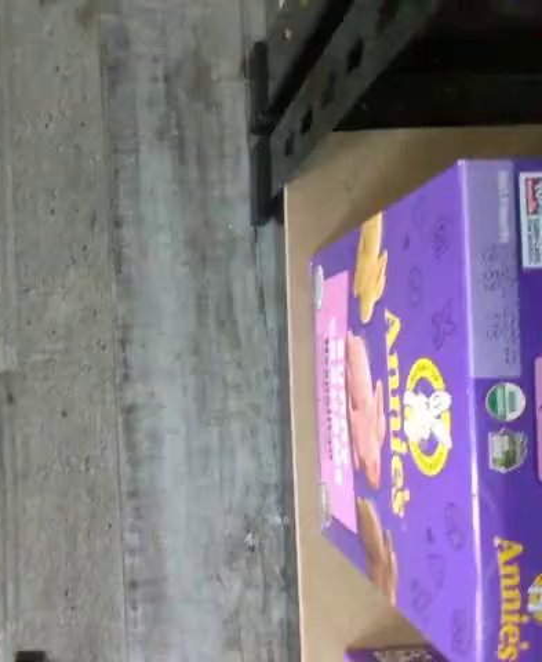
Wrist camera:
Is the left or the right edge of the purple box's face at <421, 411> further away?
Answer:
left
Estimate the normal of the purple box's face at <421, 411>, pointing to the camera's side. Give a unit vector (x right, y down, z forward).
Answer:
x=-0.98, y=0.02, z=-0.17
